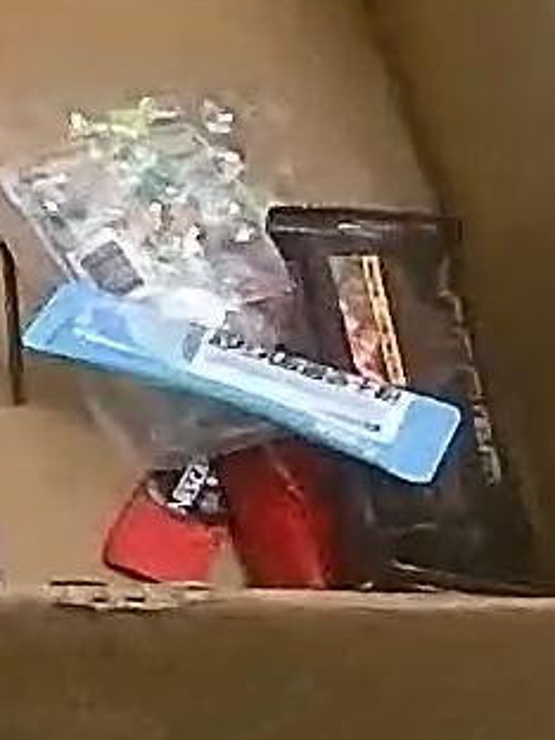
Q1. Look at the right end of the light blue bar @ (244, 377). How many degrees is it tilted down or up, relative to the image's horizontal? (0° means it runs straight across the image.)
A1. down by 19°

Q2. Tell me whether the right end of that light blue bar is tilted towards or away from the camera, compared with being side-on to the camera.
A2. towards the camera

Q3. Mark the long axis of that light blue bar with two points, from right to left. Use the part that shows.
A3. (453, 449) and (33, 306)

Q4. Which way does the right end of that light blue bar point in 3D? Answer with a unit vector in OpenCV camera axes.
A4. x=0.90, y=0.30, z=-0.31

